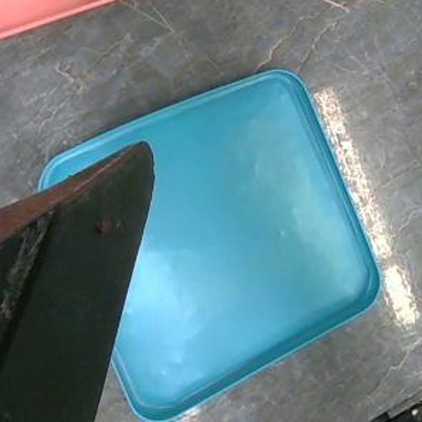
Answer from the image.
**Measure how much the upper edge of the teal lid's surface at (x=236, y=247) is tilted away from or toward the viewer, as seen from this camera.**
13° toward the viewer

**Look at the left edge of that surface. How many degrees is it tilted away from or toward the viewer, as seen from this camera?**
10° toward the viewer

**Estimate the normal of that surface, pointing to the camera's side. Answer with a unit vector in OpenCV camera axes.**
(0.13, 0.16, -0.98)

